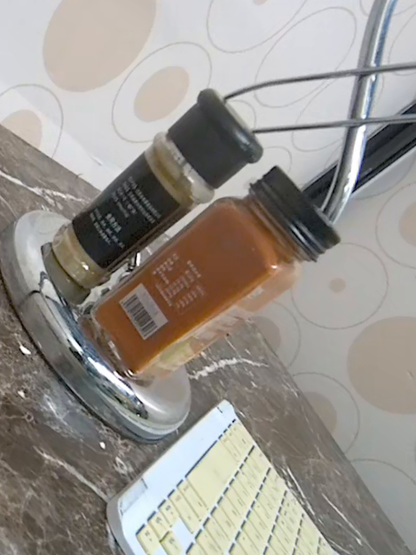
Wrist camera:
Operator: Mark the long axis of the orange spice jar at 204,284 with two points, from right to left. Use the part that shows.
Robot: 307,198 and 112,361
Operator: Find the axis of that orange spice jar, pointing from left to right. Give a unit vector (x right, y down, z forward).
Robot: x=0.75, y=-0.65, z=-0.11
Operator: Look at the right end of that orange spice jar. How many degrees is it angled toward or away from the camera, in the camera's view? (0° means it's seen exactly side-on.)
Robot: Toward the camera by 7°
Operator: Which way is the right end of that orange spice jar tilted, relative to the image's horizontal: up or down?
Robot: Up
